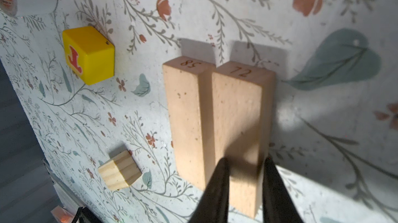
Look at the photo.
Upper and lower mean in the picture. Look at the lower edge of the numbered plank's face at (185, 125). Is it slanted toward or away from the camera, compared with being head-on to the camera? away from the camera
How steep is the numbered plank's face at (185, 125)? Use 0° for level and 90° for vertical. 0 deg
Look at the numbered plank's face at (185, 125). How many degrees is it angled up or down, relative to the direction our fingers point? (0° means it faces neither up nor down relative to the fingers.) 6 deg up
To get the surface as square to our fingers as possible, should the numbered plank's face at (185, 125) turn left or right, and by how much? turn it 29 deg right
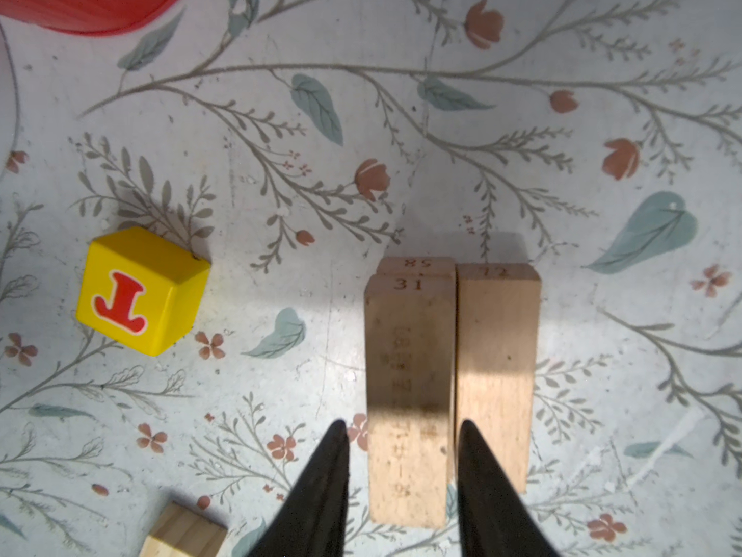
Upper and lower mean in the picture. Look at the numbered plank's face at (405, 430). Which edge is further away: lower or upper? the lower edge
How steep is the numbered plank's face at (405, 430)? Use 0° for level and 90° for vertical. 3 deg
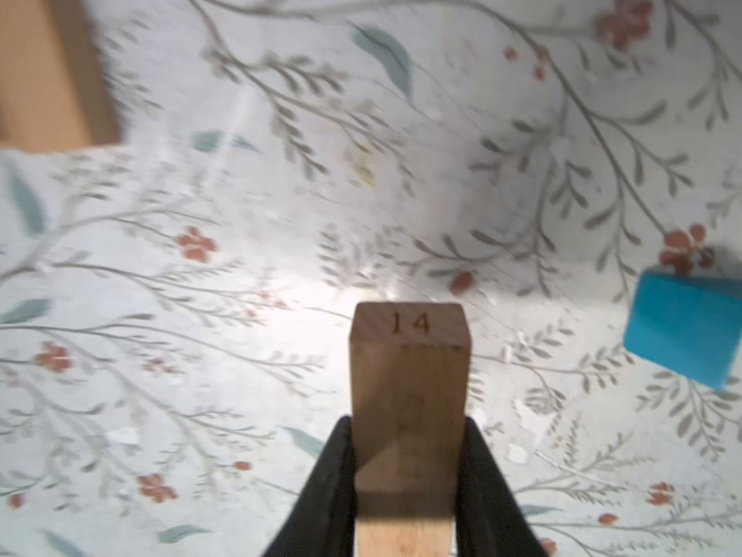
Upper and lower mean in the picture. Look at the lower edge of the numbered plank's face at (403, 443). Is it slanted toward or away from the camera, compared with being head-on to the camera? away from the camera
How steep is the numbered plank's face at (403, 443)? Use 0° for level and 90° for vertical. 7 deg
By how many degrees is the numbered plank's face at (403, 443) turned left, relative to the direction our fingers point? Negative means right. 0
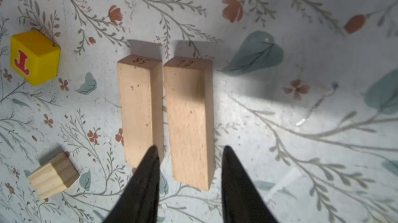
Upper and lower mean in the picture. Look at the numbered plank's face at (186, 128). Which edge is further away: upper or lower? the lower edge
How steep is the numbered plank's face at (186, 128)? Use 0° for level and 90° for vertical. 1 deg
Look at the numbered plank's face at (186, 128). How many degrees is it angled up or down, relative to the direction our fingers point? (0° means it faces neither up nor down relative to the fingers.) 11 deg up
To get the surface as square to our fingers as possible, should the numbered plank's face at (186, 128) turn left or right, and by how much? turn it 22 deg right
